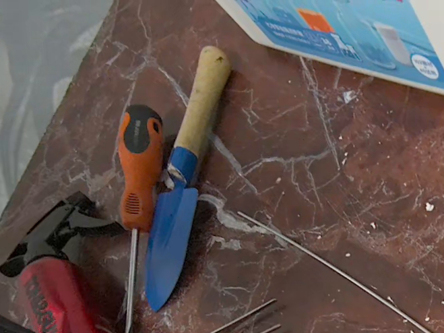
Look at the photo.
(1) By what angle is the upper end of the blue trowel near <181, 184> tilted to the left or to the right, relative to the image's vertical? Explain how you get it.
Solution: Ends: upper <215, 46>; lower <151, 309>
Result: Right by 14°.
